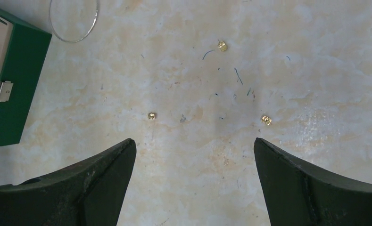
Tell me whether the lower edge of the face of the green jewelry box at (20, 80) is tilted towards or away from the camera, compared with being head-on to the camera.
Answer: Away.
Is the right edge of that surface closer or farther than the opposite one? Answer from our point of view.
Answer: Farther.
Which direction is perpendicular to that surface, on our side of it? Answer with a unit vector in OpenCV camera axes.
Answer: (0.85, 0.44, -0.28)
